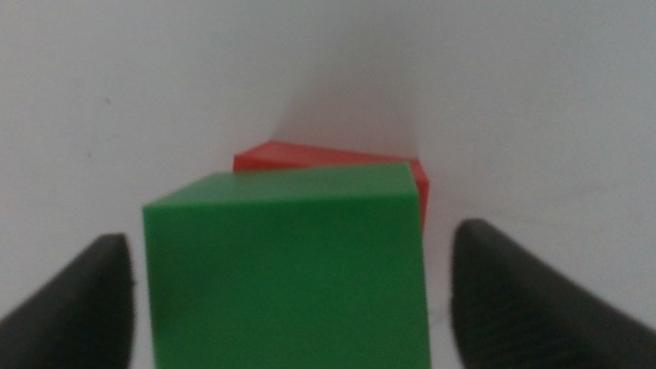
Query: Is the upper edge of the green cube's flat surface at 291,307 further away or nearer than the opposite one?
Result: Nearer.
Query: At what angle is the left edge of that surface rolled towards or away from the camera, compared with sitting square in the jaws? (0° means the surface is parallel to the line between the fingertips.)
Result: Away by 6 degrees.
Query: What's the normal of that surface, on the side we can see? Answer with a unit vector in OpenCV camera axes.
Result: (-0.04, 0.25, -0.97)
